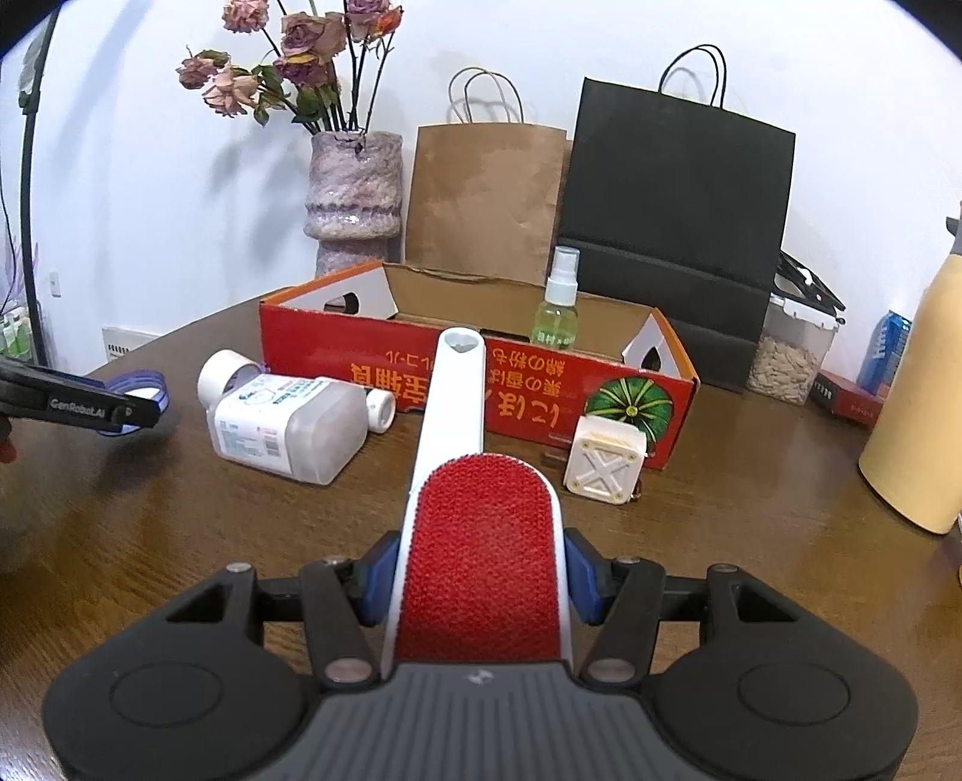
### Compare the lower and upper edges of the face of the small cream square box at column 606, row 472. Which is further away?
Lower.

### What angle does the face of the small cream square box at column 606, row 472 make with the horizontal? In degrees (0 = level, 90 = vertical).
88°.

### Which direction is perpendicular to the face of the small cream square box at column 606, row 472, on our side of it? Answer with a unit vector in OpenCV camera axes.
[-0.28, 0.34, -0.90]

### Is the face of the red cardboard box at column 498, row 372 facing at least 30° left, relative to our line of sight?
No.

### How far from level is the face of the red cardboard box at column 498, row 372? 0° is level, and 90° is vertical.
88°.

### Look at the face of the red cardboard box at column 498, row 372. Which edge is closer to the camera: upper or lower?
Upper.

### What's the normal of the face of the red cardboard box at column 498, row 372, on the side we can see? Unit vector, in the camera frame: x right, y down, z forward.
[-0.25, 0.41, -0.88]

